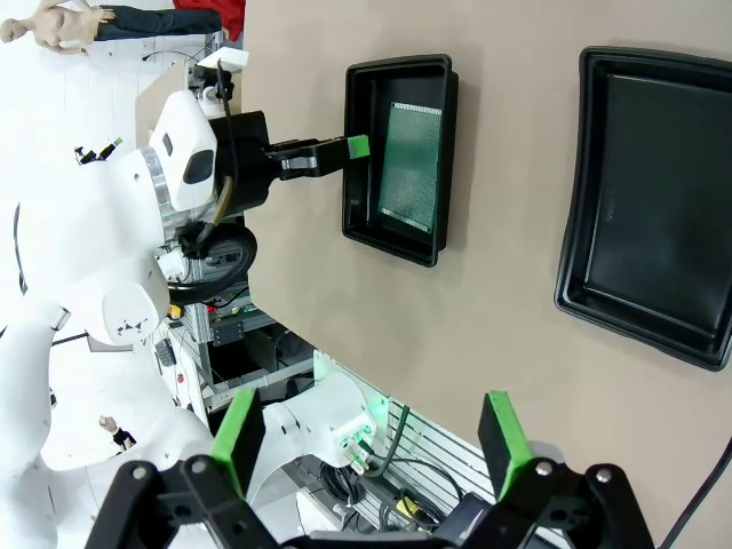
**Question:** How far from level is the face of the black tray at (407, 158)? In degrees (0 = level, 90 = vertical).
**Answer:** 1 deg

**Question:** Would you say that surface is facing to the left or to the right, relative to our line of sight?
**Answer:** To the left

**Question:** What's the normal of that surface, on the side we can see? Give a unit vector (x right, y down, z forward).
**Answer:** [-0.75, 0.20, -0.63]

